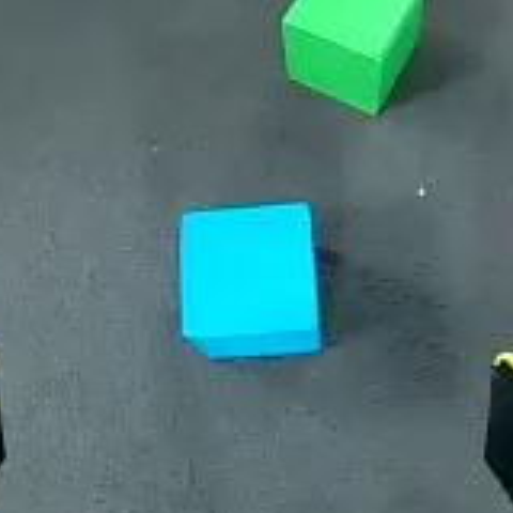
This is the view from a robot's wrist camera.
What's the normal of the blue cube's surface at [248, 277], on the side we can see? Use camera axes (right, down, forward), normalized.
(-0.13, -0.28, -0.95)

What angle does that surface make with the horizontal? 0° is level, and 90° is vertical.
0 deg

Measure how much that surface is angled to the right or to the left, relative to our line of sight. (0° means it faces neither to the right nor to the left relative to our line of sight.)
left by 8 deg

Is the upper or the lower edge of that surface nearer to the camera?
lower

